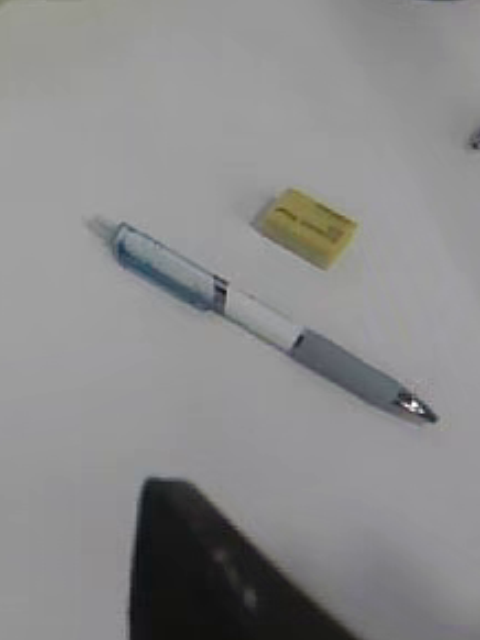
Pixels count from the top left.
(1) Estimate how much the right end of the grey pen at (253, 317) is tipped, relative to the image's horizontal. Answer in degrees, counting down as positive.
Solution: 30
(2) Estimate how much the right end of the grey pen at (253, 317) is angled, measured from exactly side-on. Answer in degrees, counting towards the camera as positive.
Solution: 7
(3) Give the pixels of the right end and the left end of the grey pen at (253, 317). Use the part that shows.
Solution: (436, 421) and (88, 222)
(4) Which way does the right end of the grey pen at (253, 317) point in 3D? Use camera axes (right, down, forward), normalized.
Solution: x=0.85, y=0.51, z=-0.12
